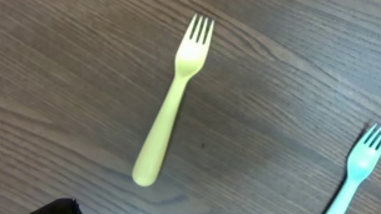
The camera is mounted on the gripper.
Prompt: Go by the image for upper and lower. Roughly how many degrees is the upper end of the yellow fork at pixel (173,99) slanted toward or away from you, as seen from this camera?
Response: 7 degrees toward

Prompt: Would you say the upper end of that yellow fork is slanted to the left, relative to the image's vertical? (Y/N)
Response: N

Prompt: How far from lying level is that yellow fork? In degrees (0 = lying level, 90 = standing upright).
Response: 2 degrees

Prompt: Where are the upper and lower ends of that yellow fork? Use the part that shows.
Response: (206,17) and (139,185)

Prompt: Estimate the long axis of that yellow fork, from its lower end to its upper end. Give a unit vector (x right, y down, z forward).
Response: (0.36, -0.93, -0.12)

